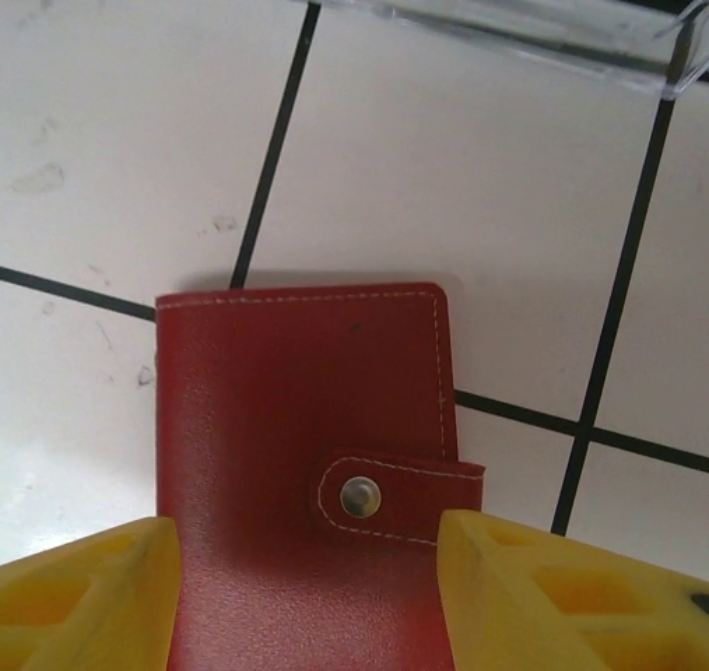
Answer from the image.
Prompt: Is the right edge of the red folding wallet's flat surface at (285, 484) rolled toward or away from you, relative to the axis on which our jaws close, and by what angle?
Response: 2 deg toward

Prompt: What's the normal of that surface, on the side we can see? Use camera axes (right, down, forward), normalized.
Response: (0.05, -0.10, -0.99)

